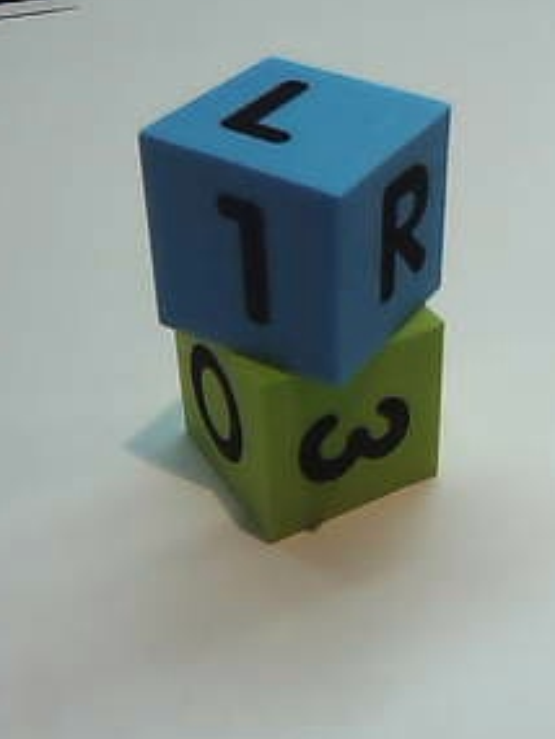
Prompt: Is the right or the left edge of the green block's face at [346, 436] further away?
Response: The right edge.

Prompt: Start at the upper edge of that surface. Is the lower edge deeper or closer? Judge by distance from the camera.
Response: Deeper.

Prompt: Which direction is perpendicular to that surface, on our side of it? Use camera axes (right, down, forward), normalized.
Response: (0.44, 0.51, -0.74)

